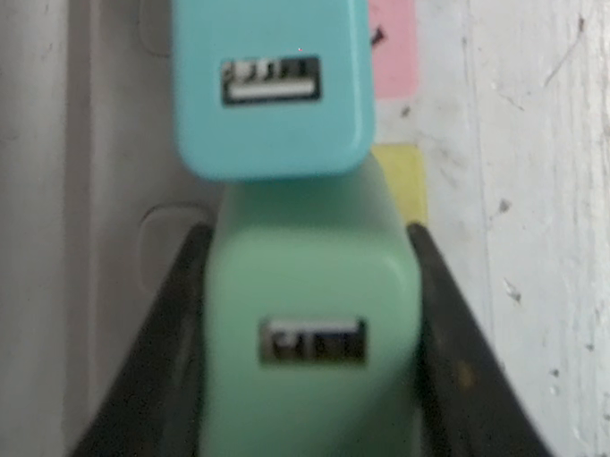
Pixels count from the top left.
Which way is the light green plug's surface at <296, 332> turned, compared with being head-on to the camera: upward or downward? down
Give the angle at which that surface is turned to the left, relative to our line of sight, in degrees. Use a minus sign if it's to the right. 2
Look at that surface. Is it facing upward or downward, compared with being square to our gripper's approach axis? up
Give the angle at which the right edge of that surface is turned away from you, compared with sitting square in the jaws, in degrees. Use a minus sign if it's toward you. -2
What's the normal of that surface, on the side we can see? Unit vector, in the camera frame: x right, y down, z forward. x=-0.02, y=0.39, z=-0.92
